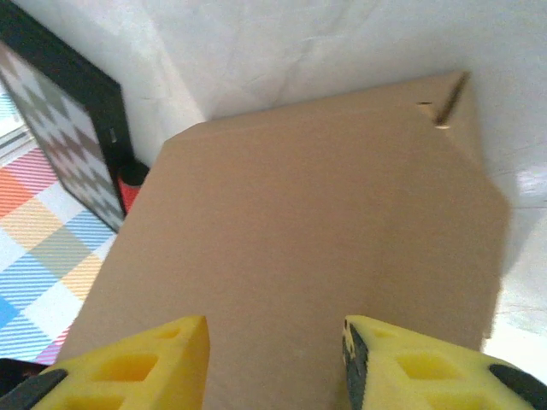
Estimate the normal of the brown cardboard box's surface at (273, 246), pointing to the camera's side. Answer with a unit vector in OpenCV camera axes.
[-0.57, -0.47, -0.67]
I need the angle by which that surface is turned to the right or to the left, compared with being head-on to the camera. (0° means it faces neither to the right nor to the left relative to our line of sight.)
to the left by 38°
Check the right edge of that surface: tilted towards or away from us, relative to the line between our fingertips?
towards us
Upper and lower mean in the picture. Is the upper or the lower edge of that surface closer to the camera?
the lower edge
